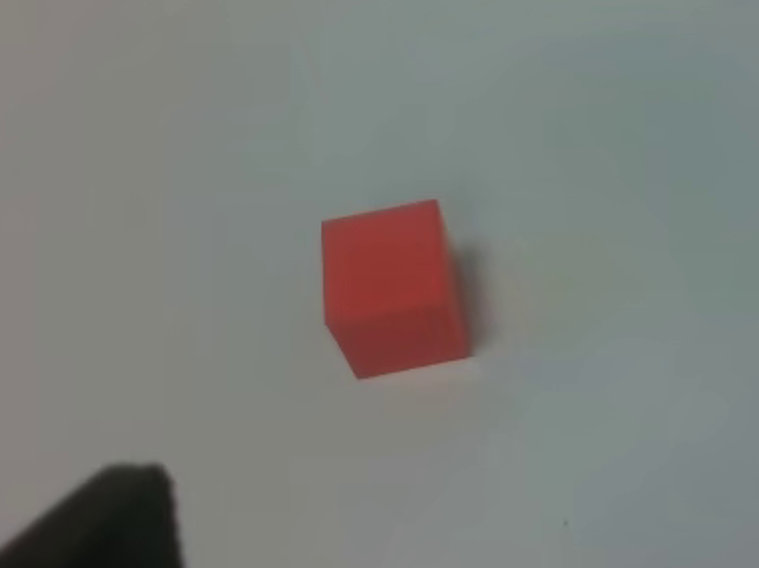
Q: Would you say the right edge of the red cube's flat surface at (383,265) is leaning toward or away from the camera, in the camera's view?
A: Toward
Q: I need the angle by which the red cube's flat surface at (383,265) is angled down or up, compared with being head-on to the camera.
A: 29 degrees up
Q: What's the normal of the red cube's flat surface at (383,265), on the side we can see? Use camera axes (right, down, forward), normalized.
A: x=-0.22, y=-0.47, z=-0.86
